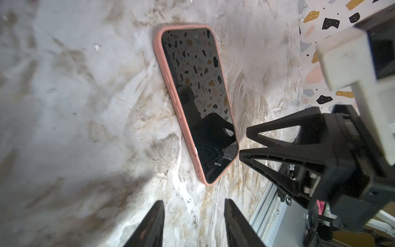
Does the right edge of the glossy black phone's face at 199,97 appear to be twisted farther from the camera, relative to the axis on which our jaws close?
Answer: yes
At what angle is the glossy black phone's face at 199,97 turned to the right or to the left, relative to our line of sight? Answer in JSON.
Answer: {"direction": "right", "degrees": 45}
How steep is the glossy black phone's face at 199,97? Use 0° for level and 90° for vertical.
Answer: 1 deg
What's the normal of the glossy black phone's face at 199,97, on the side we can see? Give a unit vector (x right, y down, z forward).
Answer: [0.69, -0.01, -0.72]
